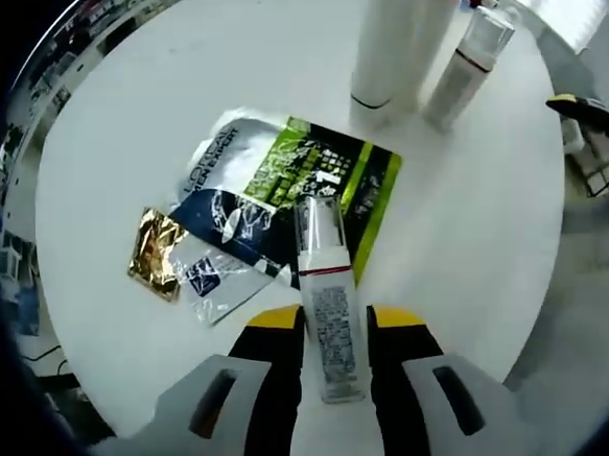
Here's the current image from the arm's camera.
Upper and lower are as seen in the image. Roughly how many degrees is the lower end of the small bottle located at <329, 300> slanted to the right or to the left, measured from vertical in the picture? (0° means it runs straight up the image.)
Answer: To the right by 9°.
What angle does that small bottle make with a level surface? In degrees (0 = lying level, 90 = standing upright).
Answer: 1°.
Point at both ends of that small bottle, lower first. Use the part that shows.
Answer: <346, 402> and <315, 196>
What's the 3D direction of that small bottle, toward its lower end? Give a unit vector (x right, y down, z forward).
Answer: [0.11, 0.96, -0.25]
